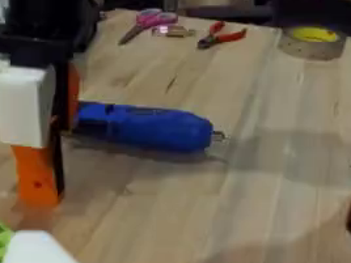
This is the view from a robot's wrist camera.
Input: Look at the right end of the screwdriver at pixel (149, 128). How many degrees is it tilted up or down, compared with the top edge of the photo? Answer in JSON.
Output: {"direction": "down", "degrees": 8}
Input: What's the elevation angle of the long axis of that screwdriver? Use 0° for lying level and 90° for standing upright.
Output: 1°
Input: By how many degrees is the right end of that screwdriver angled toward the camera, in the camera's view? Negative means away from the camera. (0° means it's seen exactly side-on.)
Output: 12
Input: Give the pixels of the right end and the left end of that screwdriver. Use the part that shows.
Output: (224, 138) and (75, 118)
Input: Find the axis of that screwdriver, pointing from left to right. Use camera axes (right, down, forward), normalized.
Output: x=0.98, y=0.13, z=-0.16
